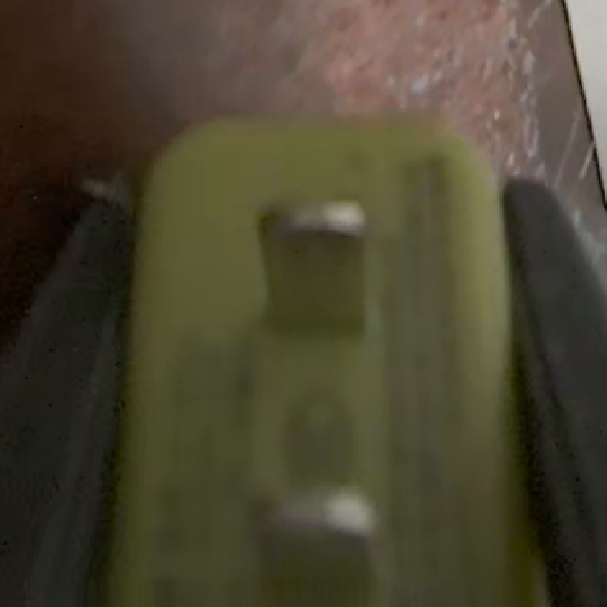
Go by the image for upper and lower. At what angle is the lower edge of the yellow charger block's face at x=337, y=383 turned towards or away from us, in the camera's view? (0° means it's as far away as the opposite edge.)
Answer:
7° towards us
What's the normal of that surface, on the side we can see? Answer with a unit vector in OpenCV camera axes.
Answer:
x=-0.01, y=-0.17, z=-0.99
